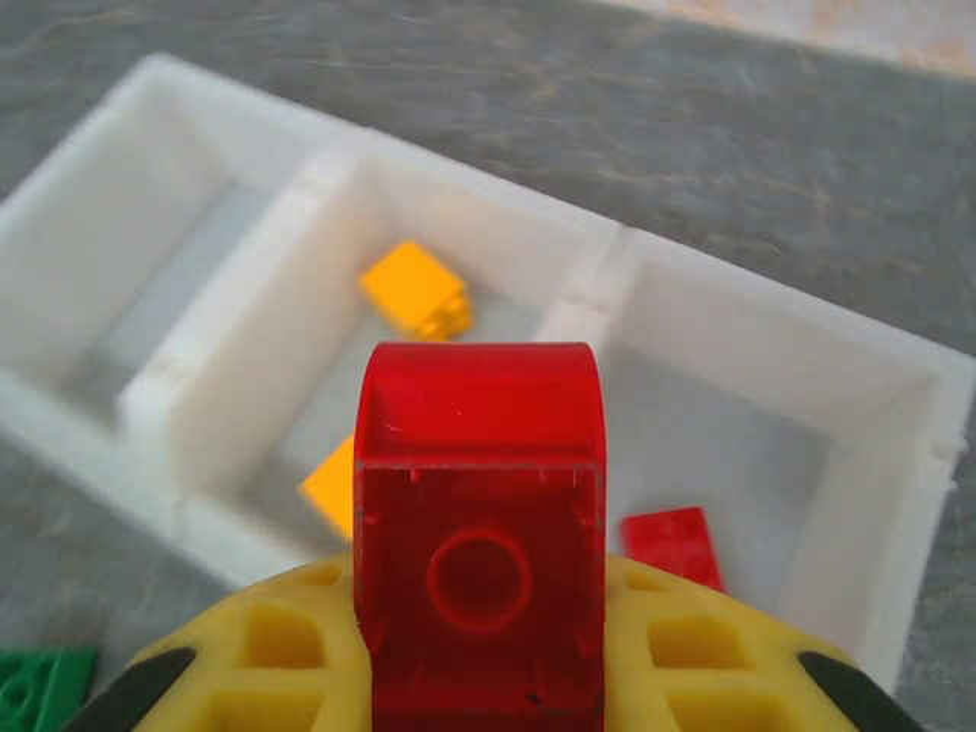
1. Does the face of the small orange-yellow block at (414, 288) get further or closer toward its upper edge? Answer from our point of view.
further
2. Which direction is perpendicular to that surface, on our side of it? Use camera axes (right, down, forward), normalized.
x=-0.10, y=-0.34, z=-0.93
